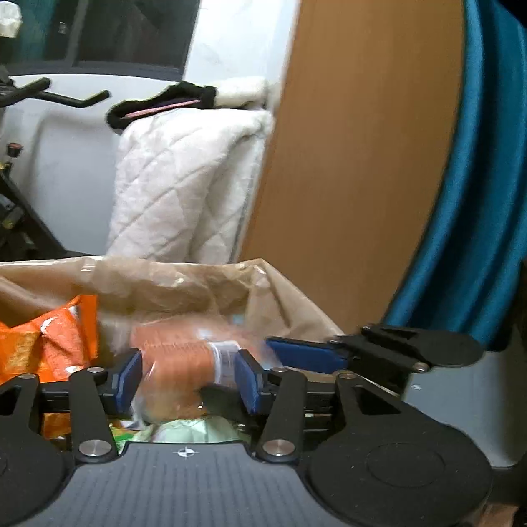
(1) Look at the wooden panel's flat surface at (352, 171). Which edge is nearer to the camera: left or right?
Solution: The left edge.
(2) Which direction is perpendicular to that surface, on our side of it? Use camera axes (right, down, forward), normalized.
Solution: [0.10, 0.40, -0.91]
